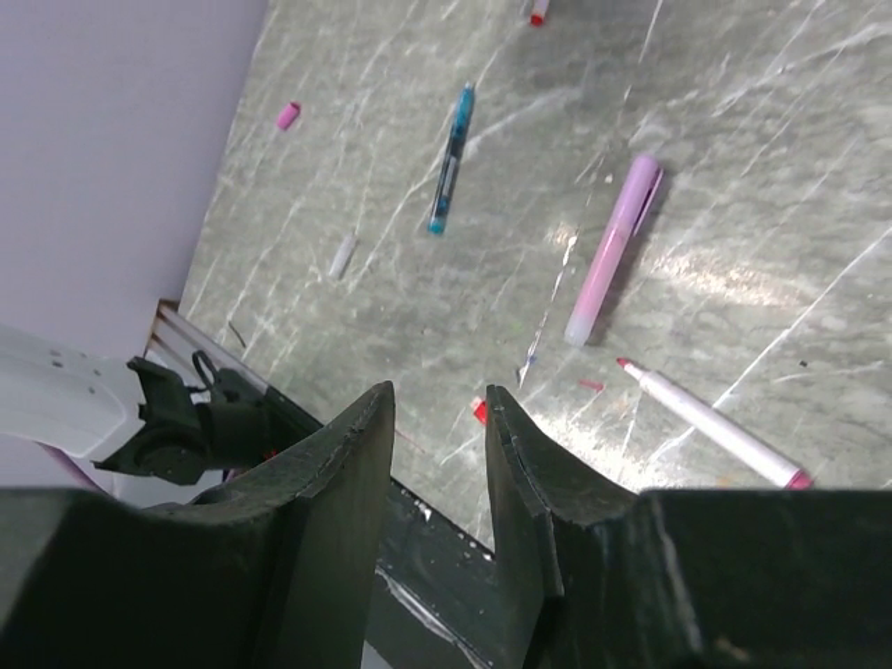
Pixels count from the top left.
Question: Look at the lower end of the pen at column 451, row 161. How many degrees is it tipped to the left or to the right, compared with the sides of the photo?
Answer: 14° left.

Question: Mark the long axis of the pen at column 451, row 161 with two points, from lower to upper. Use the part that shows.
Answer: column 434, row 233 and column 470, row 83

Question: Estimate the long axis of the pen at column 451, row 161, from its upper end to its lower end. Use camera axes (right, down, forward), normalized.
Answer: x=-0.23, y=0.97, z=0.02

